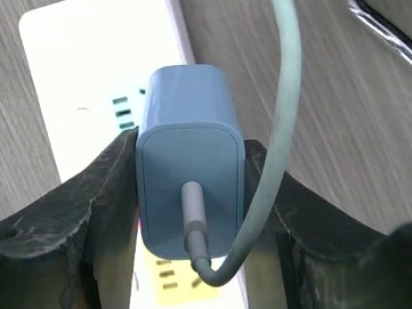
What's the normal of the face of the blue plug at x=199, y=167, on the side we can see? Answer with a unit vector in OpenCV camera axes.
x=0.03, y=0.33, z=-0.94

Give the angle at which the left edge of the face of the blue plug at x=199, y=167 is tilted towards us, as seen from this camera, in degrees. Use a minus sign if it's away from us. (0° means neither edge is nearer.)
1

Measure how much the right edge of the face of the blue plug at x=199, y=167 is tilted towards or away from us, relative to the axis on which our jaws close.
1 degree away from us

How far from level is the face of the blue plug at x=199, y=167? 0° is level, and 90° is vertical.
11 degrees

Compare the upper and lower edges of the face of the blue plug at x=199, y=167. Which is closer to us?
the upper edge

